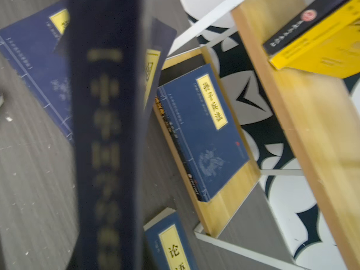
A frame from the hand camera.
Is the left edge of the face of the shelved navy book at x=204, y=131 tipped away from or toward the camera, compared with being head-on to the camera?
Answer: Toward.
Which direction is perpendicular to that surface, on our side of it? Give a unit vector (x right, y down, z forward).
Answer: [0.65, -0.06, -0.76]
